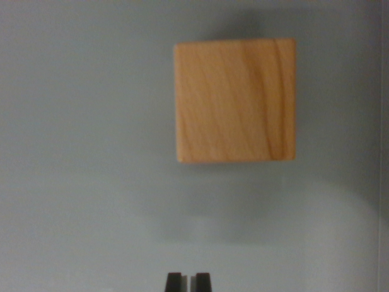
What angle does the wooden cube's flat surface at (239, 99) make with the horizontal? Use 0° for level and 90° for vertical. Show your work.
Normal (right, down, forward): [0.01, 0.08, -1.00]
Up: [0.01, 0.08, -1.00]
Result: 0°
